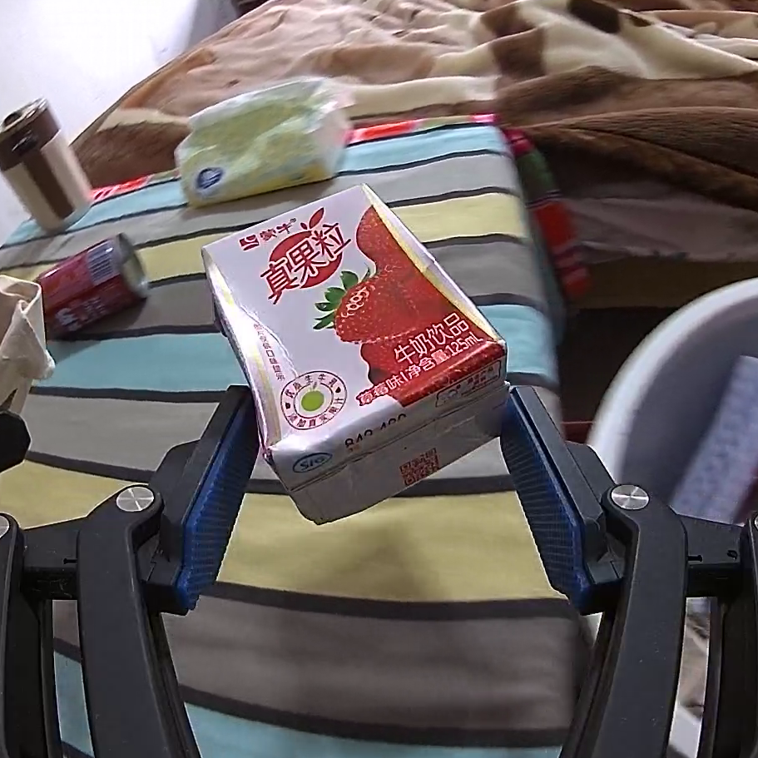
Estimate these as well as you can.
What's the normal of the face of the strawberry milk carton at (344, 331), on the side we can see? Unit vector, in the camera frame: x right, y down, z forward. (-0.15, -0.48, -0.86)
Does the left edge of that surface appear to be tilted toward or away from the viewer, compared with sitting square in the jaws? Away from the viewer
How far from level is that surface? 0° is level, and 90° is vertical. 9 degrees
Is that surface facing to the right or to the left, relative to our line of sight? To the left
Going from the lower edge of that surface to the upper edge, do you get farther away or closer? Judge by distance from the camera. Farther away
